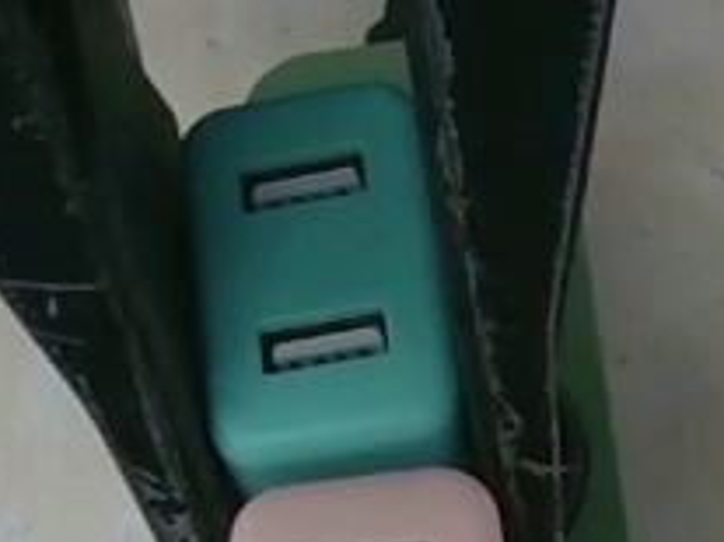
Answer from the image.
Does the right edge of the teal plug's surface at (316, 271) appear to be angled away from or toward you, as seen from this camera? Toward.
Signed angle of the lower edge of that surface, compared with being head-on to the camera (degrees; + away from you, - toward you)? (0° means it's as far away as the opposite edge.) -33
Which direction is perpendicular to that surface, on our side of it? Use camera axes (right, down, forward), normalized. x=-0.14, y=-0.54, z=-0.83
